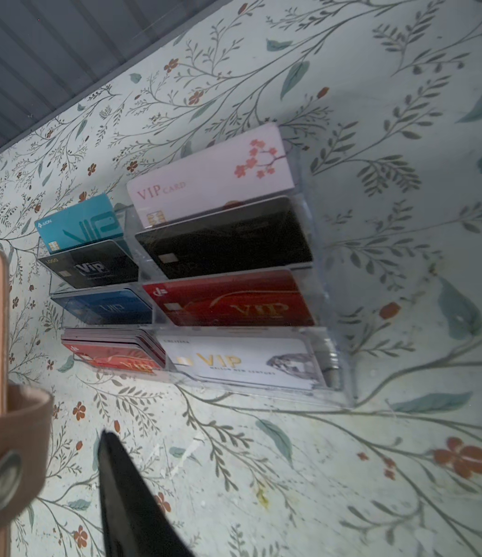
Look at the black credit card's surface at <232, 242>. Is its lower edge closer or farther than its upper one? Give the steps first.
Normal (right, down, forward): x=-0.10, y=0.81, z=-0.58
Result: farther
